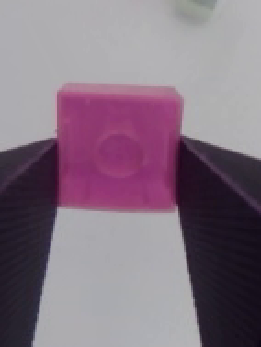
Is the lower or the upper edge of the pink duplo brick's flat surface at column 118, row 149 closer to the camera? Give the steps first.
Normal (right, down, forward): x=0.00, y=0.37, z=-0.93
Result: upper
